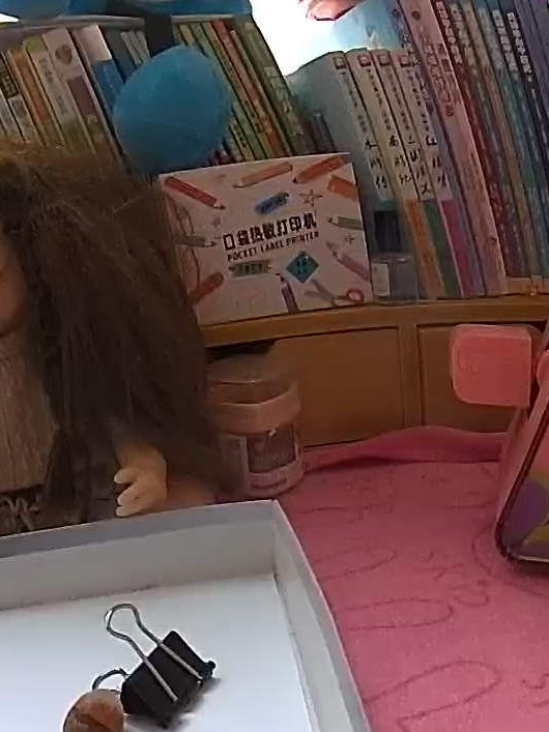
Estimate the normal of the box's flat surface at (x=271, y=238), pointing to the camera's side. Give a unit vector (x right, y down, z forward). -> (0.22, 0.13, -0.97)
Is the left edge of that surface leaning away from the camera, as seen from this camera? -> nope
